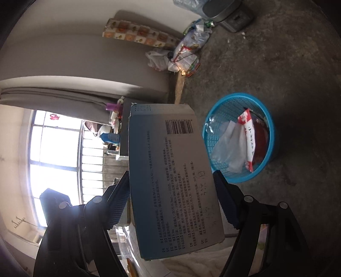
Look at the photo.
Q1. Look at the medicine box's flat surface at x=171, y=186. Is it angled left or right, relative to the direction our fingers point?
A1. right

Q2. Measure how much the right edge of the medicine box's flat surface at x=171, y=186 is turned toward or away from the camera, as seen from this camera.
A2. away by 7 degrees

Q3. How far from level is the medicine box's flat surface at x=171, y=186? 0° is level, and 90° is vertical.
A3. 70 degrees

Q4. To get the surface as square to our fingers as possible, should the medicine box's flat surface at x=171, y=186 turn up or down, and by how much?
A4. turn it down by 41 degrees

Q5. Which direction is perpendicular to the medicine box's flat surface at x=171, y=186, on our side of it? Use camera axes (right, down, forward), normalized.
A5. x=0.13, y=-0.46, z=-0.88

